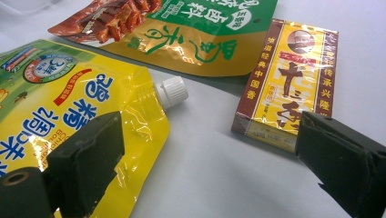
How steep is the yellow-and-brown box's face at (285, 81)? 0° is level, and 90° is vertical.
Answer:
0 deg
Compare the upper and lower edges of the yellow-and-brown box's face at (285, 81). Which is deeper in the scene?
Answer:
Upper
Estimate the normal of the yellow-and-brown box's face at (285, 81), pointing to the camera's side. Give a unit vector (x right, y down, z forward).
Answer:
x=-0.04, y=-0.54, z=-0.84
